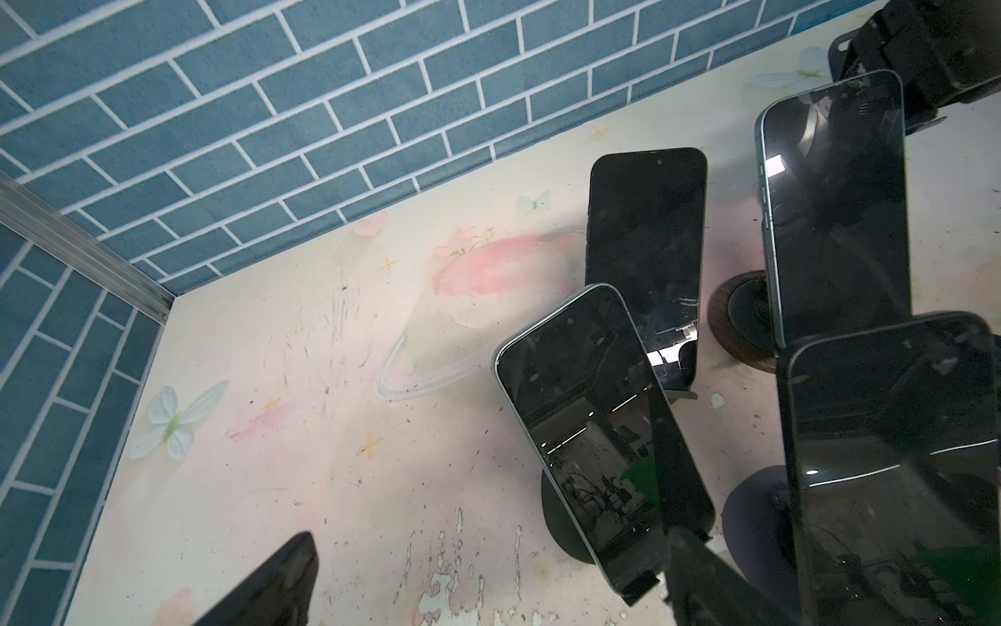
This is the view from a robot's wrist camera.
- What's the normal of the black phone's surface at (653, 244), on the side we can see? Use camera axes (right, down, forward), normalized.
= [-0.24, -0.06, -0.97]
